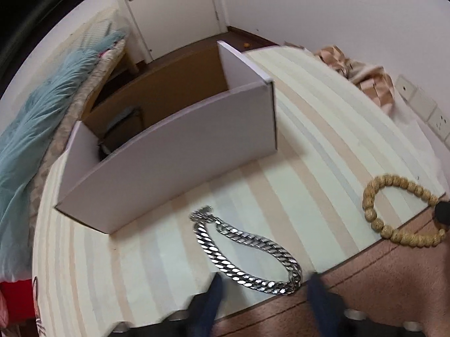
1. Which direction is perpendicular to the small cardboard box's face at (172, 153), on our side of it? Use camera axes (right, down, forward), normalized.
[0.32, 0.71, -0.63]
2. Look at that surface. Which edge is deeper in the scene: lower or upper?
The lower edge
